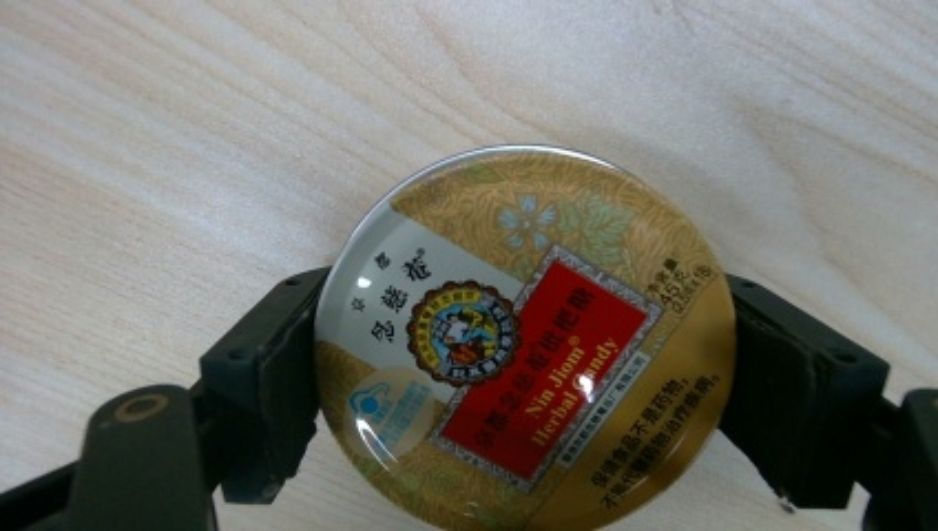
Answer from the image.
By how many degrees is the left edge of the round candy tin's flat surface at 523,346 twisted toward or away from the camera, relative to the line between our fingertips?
0°
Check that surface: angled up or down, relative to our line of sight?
down
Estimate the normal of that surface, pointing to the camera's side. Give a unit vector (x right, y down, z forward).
x=0.00, y=0.21, z=-0.98
